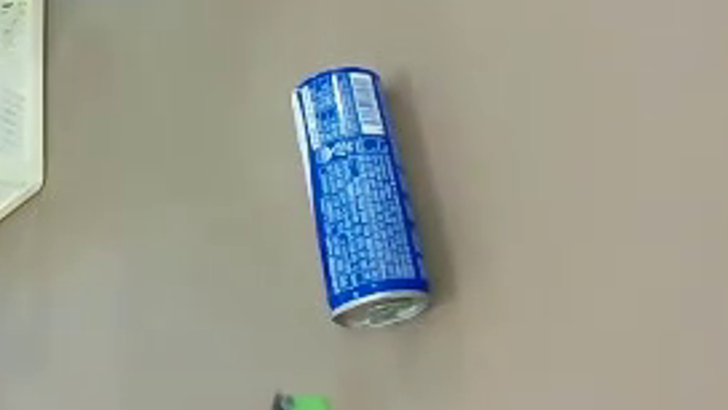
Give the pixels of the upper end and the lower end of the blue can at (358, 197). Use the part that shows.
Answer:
(331, 70) and (380, 326)
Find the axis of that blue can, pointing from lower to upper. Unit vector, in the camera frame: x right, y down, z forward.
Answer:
[-0.18, -0.92, 0.35]
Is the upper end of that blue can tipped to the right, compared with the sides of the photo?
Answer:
No
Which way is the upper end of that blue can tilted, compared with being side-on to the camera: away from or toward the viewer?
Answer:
Away from the viewer
